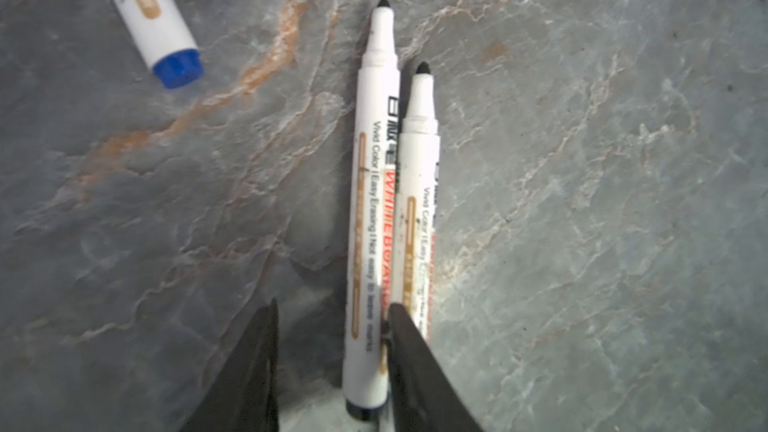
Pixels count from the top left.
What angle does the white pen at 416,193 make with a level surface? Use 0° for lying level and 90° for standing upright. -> 3°
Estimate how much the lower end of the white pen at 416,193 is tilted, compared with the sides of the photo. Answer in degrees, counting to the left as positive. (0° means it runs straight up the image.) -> 3
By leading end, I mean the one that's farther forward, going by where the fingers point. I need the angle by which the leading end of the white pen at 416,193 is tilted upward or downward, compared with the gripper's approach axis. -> 58° up
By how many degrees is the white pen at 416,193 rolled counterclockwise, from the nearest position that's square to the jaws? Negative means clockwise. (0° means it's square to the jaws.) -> -6
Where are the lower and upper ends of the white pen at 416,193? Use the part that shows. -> 408,335 and 424,62
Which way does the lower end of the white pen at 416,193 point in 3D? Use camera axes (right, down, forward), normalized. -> [-0.09, 0.99, 0.08]
